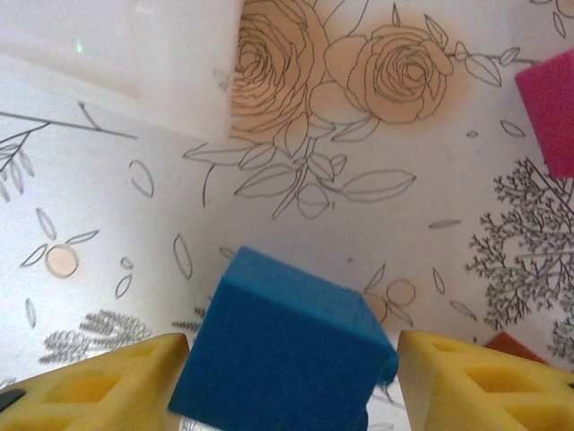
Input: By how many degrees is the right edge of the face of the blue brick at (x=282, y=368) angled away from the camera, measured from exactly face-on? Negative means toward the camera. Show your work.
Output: Normal (right, down, forward): [-0.01, 0.07, -1.00]
Result: -1
